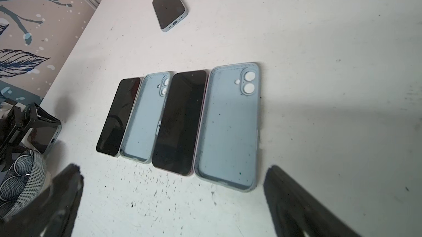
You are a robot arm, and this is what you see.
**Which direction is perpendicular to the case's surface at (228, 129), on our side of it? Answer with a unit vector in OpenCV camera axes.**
(-0.41, -0.33, -0.85)

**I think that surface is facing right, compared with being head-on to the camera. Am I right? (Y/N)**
N

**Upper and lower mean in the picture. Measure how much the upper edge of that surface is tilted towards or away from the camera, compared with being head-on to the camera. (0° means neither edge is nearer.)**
18° away

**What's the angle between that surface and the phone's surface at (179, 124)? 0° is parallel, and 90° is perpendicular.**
1°

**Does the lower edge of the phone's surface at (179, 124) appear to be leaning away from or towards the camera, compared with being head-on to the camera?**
Towards

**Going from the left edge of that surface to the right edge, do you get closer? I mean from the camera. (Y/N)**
Y

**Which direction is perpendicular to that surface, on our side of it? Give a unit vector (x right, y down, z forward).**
(-0.41, -0.31, -0.86)

